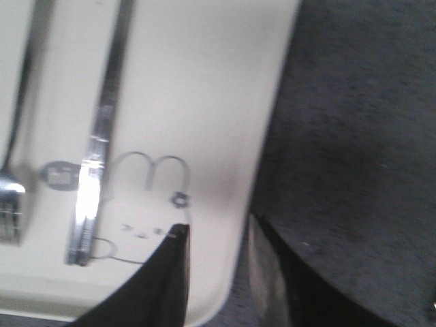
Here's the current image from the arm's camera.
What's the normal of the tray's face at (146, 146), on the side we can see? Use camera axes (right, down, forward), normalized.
[0.05, 0.12, -0.99]

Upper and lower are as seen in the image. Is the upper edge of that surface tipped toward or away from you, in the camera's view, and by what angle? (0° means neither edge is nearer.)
Toward me by 4 deg

